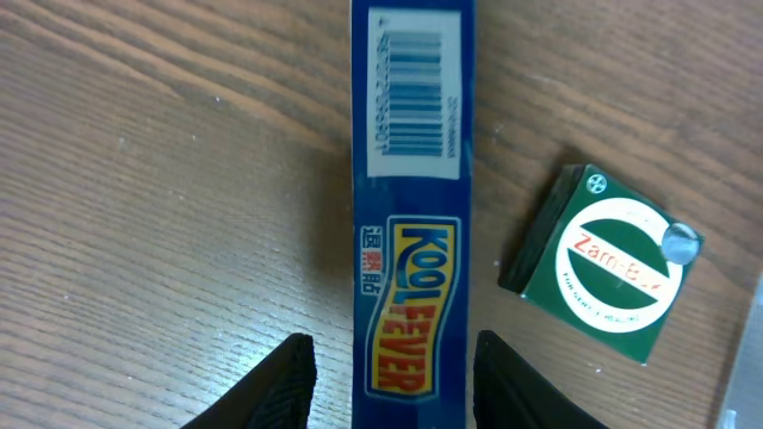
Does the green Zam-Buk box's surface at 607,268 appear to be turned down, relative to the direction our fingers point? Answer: No.
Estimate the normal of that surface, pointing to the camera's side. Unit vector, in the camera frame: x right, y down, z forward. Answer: (0.07, -0.04, -1.00)
